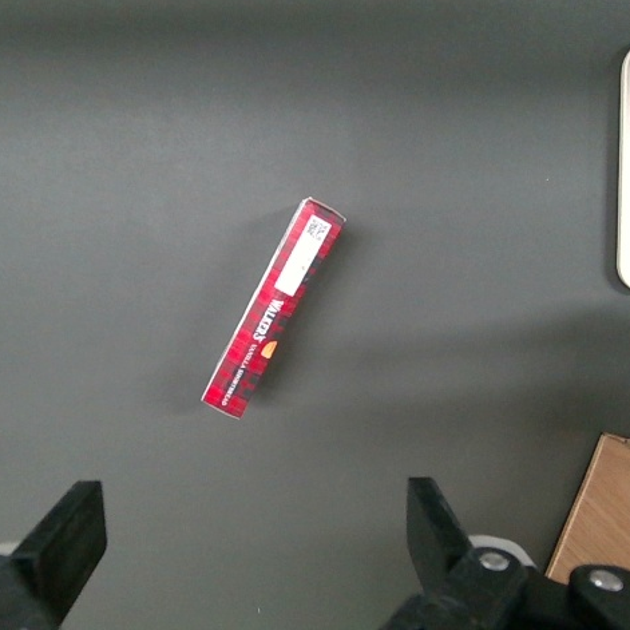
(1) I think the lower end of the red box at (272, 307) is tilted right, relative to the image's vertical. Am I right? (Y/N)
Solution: N
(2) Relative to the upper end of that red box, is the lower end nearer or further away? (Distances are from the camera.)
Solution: Further away
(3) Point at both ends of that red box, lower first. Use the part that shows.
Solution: (218, 409) and (326, 205)
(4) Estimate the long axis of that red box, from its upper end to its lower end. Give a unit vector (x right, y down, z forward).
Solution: [-0.48, 0.86, 0.19]
